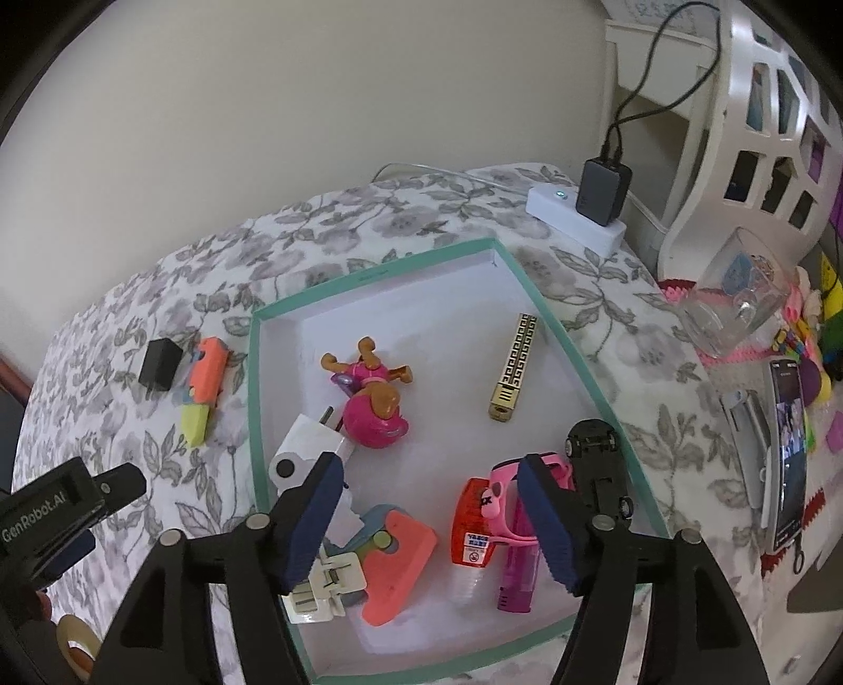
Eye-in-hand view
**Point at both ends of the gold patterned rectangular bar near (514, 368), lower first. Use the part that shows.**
(497, 421) and (530, 314)

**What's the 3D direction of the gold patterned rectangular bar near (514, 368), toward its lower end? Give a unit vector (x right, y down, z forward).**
x=-0.40, y=0.76, z=-0.51

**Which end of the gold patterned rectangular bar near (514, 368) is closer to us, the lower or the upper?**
the lower end

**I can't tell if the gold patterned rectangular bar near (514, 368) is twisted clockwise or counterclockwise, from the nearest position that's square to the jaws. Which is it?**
clockwise

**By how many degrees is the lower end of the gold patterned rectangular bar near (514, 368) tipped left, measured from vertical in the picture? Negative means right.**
18

